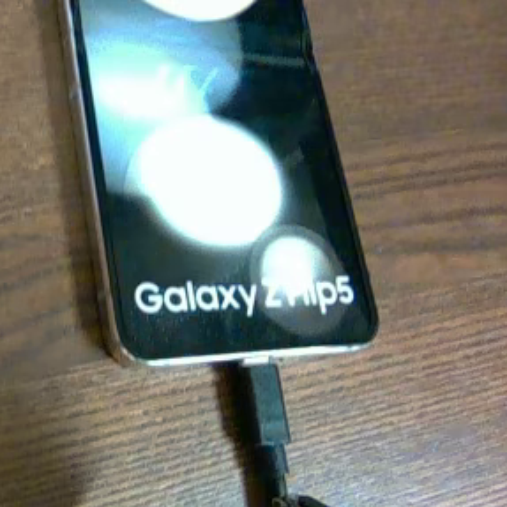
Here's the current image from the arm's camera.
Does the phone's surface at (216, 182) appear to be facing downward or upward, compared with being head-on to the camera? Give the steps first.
Normal (right, down, forward): x=0.56, y=-0.33, z=-0.76
Result: upward
